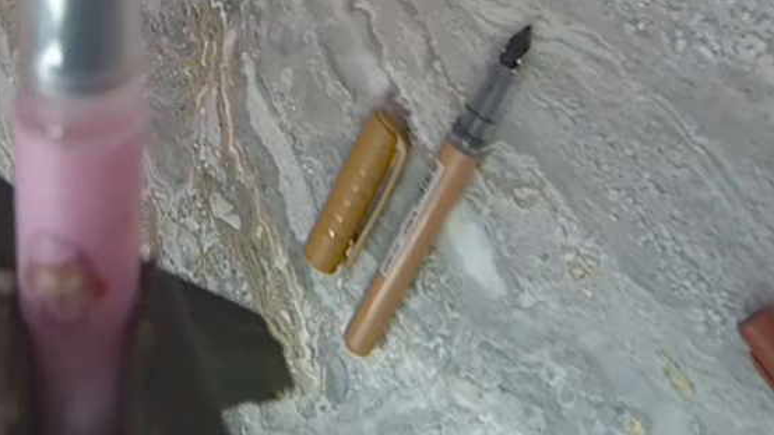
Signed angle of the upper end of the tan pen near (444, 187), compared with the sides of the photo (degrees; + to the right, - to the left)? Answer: 28
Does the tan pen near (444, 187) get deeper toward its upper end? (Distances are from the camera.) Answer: no
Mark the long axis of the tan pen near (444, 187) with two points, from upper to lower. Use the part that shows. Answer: (529, 25) and (355, 356)
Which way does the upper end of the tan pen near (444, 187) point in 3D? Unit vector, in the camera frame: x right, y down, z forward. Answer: [0.48, -0.80, -0.37]
